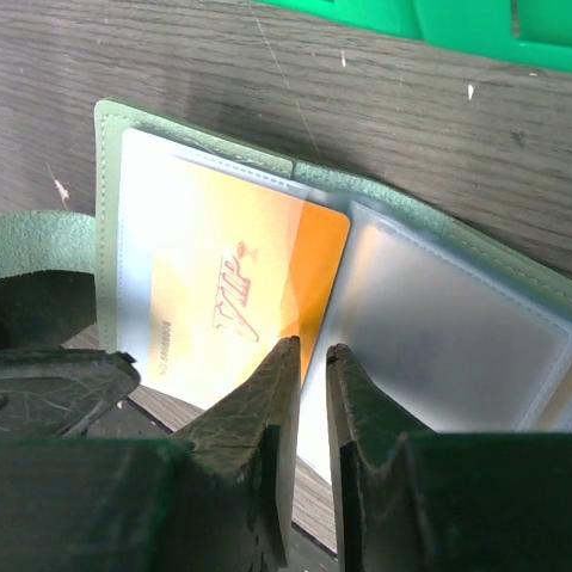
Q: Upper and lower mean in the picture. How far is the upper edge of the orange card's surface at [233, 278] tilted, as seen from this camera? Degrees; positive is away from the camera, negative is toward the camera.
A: -27
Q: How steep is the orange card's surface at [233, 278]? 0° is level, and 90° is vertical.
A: 19°
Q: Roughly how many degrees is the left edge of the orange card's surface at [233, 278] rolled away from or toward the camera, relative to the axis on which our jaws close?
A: 18° away
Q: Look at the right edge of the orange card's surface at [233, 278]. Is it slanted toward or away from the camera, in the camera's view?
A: toward
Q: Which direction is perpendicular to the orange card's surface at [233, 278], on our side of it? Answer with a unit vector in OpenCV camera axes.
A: x=-0.36, y=0.42, z=-0.83
